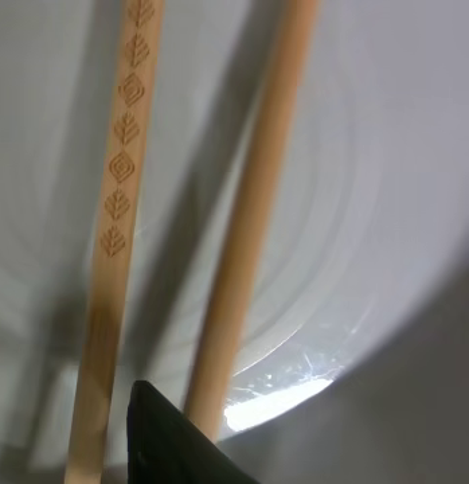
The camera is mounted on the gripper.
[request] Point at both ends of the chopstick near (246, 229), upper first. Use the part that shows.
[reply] (302, 0) and (195, 433)
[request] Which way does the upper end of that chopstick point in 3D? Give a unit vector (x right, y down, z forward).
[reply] (0.21, -0.96, -0.17)
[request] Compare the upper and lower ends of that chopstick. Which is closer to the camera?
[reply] upper
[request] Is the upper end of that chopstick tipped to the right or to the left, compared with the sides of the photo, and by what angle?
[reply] right by 14 degrees
